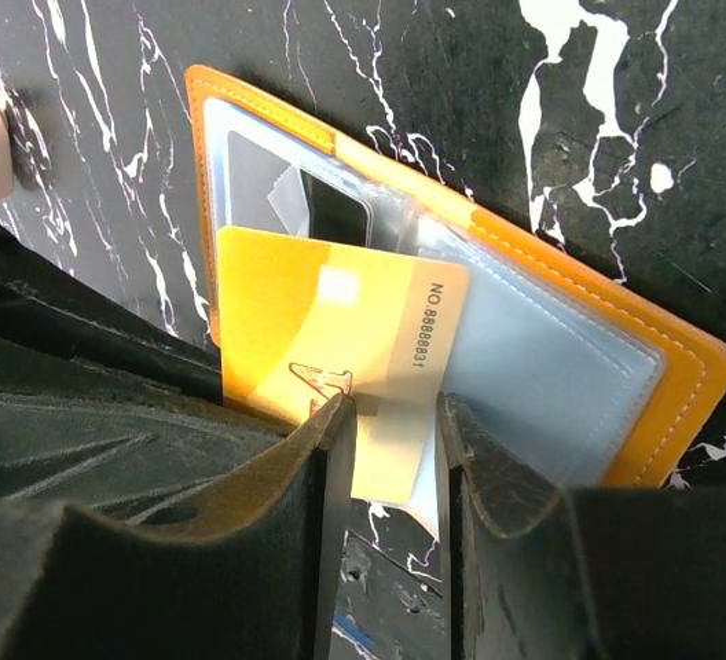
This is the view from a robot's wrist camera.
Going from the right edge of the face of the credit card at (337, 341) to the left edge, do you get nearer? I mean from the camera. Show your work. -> Normal (right, down, forward): x=-0.08, y=0.59, z=-0.80
Result: no
